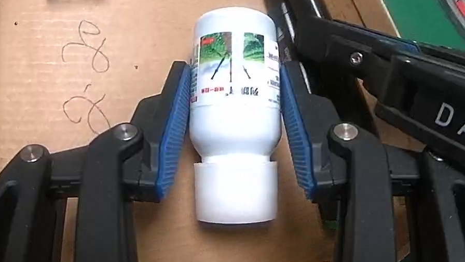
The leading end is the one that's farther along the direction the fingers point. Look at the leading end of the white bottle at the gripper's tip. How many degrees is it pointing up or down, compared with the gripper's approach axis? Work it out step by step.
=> Ends: upper x=238, y=7; lower x=234, y=223
Axis, lower to upper (right, down, forward): x=0.02, y=-1.00, z=0.06
Fingers: x=-0.01, y=-0.66, z=0.75
Result: 46 deg up
